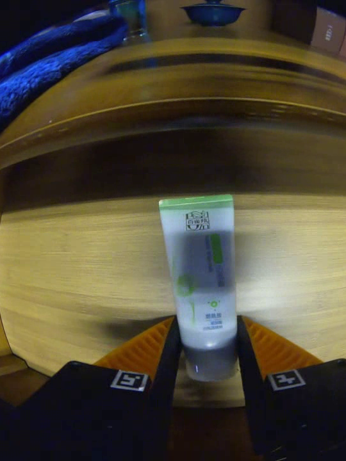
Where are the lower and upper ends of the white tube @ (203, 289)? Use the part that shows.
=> (215, 380) and (193, 196)
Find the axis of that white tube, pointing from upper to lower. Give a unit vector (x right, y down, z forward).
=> (0.10, 0.99, 0.07)
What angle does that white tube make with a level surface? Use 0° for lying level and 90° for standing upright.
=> 13 deg
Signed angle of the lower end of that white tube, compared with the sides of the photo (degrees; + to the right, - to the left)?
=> 7
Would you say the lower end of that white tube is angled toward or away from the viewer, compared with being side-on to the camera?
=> away
